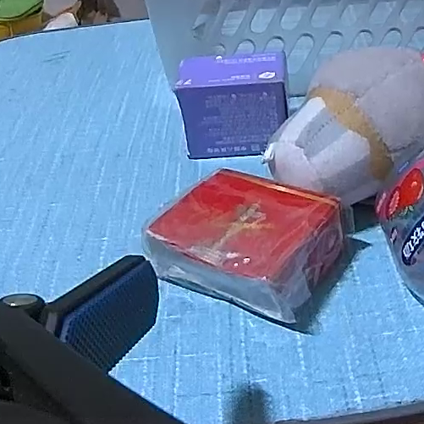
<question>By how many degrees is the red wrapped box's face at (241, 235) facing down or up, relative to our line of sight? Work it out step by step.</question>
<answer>Normal (right, down, forward): [-0.16, -0.78, -0.61]
Result: Up by 50°.</answer>
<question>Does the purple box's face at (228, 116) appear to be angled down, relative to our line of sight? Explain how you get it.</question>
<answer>Normal (right, down, forward): [-0.12, 0.57, -0.82]
Result: Yes.</answer>
